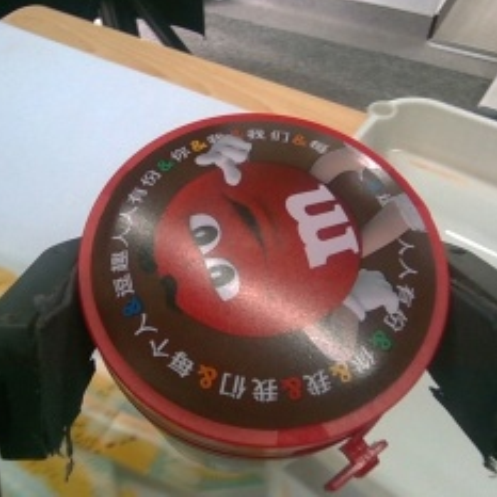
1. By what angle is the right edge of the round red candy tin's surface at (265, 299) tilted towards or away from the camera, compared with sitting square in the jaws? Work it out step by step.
Normal (right, down, forward): (0.06, -0.43, -0.90)
Line between the fingertips: (1.00, 0.00, 0.08)
Result: towards by 1 degree
